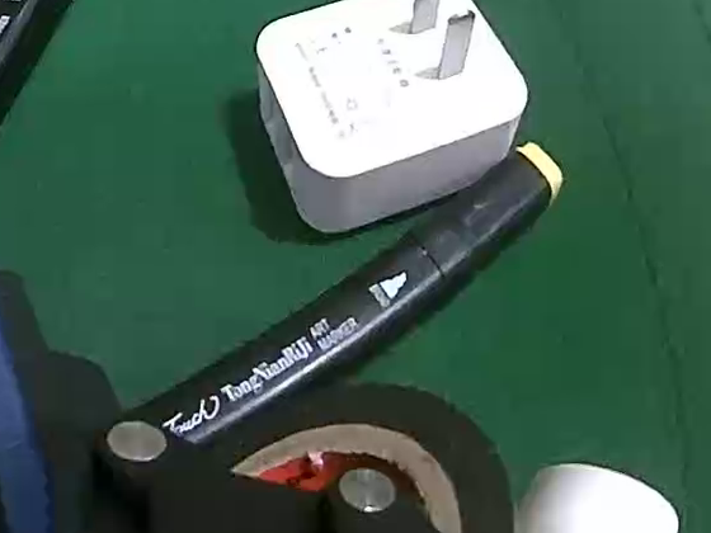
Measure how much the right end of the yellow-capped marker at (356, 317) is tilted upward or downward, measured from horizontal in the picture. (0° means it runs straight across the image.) upward by 34°
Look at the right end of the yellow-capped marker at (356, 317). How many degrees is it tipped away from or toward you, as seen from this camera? away from me by 24°
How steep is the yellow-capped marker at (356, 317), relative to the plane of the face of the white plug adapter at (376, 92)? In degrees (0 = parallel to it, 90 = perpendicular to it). 4°
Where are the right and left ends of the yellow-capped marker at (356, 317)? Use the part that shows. (555, 160) and (137, 447)
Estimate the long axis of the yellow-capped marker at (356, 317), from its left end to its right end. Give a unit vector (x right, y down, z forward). x=0.78, y=-0.48, z=0.40
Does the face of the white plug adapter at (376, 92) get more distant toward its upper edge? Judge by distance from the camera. yep
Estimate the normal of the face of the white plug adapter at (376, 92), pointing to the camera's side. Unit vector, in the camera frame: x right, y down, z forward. x=0.10, y=-0.42, z=-0.90
